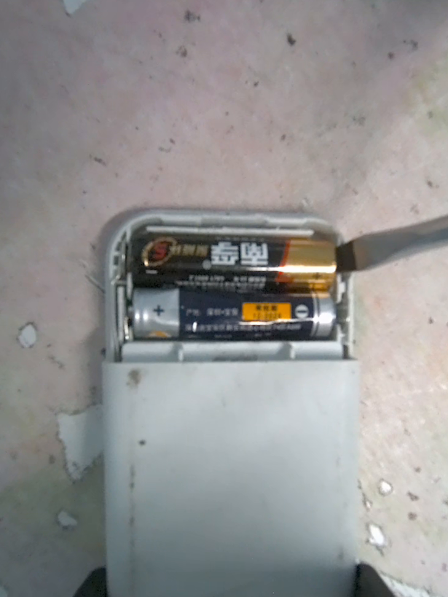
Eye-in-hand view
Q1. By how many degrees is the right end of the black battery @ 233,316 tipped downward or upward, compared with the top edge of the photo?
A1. down by 2 degrees

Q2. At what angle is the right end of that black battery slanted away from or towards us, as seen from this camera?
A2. away by 7 degrees

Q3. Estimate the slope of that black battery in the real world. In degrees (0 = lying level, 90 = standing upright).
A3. 0 degrees

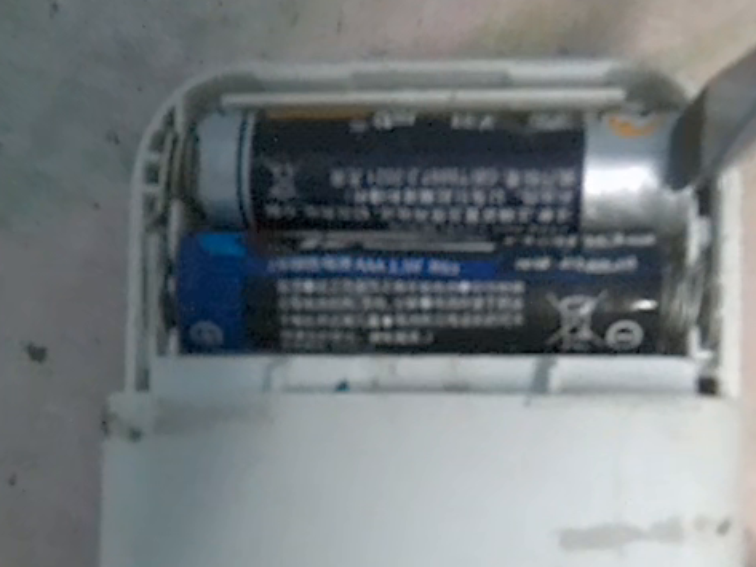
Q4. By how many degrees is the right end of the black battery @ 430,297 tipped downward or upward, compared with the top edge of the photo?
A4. down by 1 degree

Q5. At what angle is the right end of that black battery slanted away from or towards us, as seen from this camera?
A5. towards by 2 degrees

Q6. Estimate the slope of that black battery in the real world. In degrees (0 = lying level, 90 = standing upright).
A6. 6 degrees

